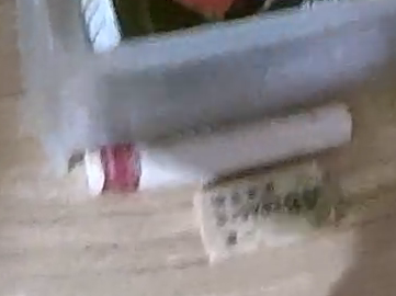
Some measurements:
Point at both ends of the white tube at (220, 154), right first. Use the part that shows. (353, 121) and (87, 177)
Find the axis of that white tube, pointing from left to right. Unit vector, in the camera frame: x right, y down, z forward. (0.96, -0.19, 0.20)
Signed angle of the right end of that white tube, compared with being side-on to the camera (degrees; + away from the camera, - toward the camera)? 14
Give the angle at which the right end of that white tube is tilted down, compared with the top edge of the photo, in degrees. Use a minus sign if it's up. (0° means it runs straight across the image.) -12
